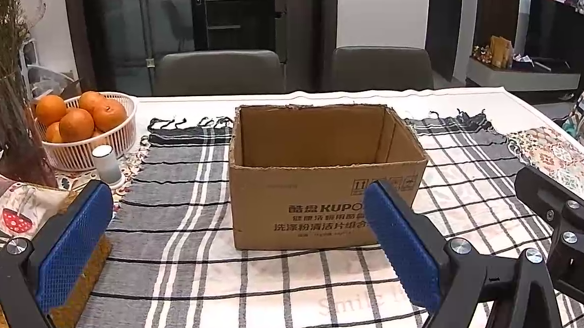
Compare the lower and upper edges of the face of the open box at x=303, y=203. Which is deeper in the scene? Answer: lower
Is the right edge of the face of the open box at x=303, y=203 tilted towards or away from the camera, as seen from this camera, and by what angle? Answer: 7° away
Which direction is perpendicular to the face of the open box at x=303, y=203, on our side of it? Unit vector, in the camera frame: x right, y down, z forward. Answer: [0.06, 0.62, -0.78]
